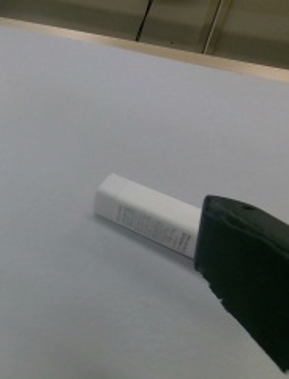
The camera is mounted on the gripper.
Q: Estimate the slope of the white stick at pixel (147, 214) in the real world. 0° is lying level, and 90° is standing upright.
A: 0 degrees.
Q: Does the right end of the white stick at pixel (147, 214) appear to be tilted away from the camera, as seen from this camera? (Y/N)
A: N
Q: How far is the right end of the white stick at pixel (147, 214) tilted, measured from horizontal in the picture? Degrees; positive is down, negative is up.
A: 25
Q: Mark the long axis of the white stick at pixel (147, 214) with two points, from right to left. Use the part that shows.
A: (203, 240) and (96, 191)
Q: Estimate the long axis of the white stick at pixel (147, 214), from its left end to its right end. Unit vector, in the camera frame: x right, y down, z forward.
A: (0.90, 0.40, -0.18)
